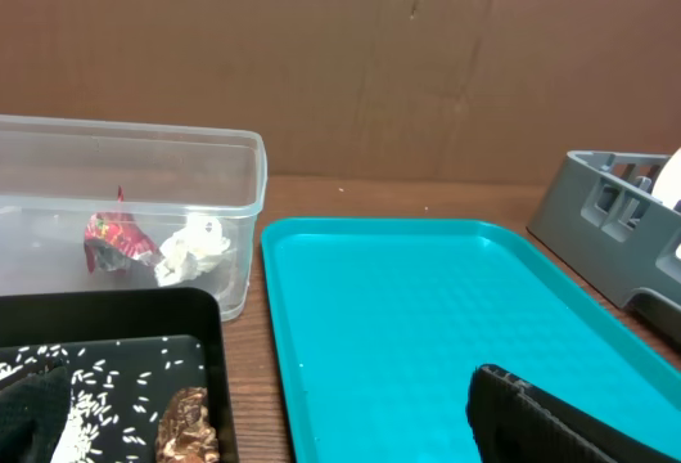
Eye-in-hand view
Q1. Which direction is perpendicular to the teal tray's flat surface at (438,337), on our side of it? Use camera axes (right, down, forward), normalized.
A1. (0.16, -0.86, -0.49)

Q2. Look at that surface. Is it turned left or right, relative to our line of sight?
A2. Right

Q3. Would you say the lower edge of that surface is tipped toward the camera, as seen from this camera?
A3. Yep

